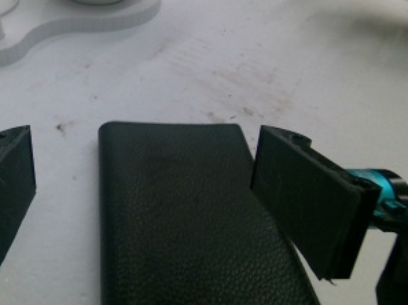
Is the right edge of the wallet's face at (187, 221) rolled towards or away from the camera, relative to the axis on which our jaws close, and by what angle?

away by 3 degrees

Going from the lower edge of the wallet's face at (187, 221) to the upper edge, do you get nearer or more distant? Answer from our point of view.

more distant

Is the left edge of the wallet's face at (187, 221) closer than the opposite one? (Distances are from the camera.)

yes

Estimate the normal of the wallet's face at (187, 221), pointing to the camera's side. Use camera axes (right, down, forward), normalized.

(0.27, -0.62, -0.74)

